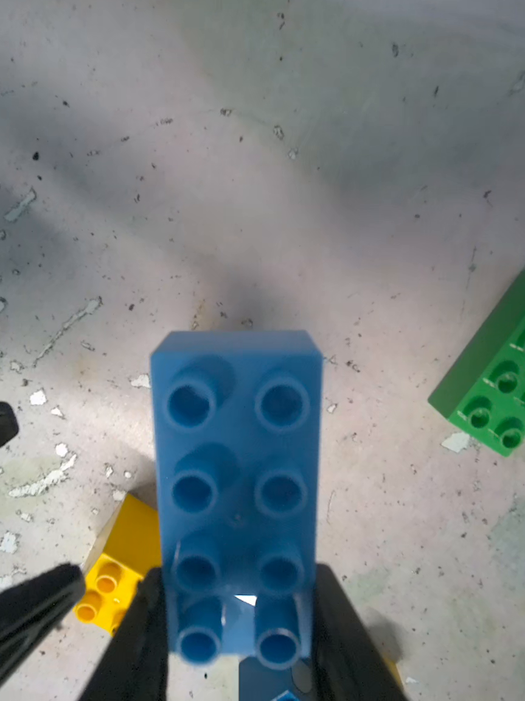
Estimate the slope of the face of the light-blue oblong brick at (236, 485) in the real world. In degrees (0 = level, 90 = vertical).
5 deg
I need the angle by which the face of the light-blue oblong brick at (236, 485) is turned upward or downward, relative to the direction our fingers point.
16 deg upward
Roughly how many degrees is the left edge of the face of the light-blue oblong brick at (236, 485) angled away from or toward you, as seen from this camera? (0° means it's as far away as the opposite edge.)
0 deg
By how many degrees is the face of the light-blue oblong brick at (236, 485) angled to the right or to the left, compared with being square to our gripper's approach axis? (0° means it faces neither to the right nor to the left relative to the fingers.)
0 deg
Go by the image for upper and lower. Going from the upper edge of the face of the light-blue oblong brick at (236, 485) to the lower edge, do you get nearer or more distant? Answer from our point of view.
more distant
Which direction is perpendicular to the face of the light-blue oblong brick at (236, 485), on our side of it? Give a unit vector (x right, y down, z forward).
x=0.07, y=0.19, z=-0.98
